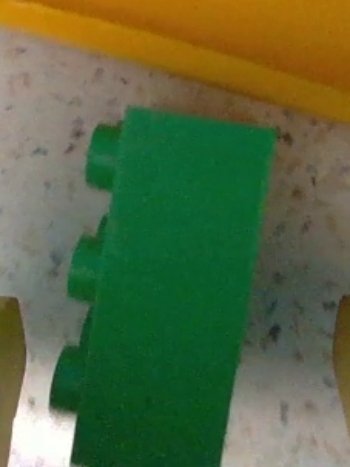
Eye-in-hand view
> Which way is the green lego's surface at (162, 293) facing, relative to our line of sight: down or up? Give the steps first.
Normal (right, down, forward): x=-0.06, y=0.21, z=-0.98
Result: Down
